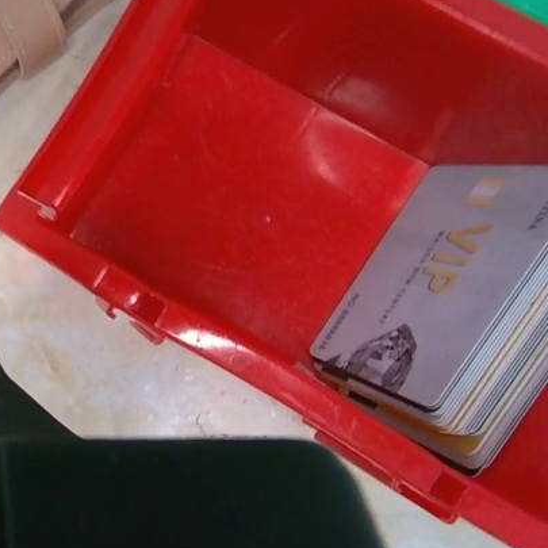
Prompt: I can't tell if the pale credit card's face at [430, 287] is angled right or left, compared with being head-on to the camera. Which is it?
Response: left

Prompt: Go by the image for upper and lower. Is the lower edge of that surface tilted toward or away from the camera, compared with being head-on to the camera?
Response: toward the camera

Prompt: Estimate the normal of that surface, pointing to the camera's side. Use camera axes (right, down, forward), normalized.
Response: x=-0.66, y=-0.52, z=-0.55

